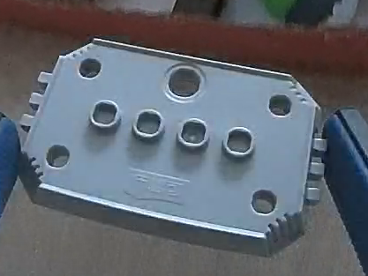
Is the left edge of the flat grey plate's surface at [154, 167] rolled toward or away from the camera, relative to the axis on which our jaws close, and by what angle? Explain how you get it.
Normal (right, down, forward): (-0.01, -0.38, -0.93)
Line between the fingertips: (1.00, 0.00, 0.02)
Result: 2 degrees away from the camera
